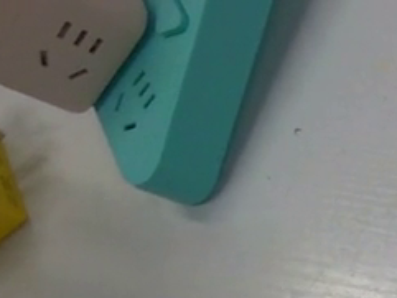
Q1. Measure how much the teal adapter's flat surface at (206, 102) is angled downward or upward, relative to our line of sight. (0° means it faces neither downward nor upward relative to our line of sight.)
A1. Downward by 9 deg

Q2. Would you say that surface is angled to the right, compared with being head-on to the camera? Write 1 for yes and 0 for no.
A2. 1

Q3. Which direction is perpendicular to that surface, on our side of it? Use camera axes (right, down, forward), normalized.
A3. (0.54, 0.18, -0.83)

